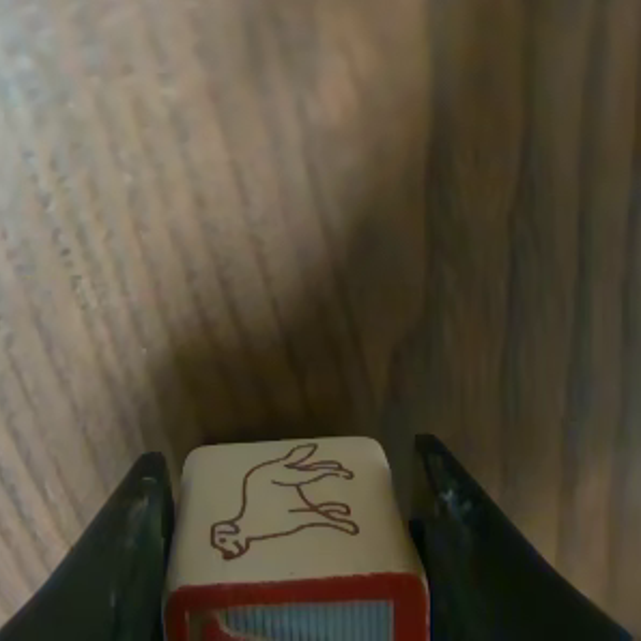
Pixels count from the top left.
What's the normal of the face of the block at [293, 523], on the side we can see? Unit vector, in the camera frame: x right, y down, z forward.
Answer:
x=-0.04, y=-0.88, z=-0.47
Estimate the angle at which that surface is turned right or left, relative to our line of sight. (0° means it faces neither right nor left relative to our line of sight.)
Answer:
left by 4°
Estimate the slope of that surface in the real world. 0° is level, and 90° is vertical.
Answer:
89°
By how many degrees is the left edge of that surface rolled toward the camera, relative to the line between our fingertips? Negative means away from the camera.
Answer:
-4
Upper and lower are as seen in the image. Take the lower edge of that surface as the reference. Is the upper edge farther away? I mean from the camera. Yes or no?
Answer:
yes
